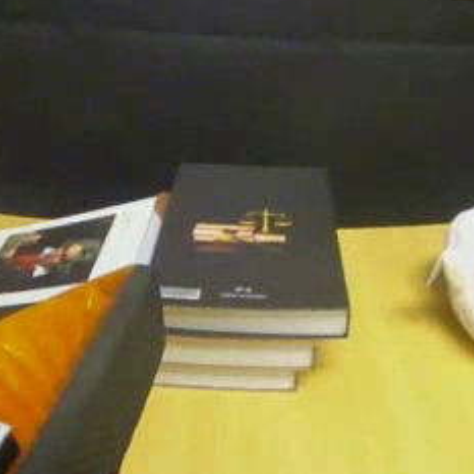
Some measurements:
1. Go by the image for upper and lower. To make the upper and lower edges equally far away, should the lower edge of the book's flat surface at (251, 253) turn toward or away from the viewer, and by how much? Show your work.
Normal (right, down, forward): x=0.00, y=-0.81, z=-0.59
Result: Turn it away from the viewer by 53 deg.
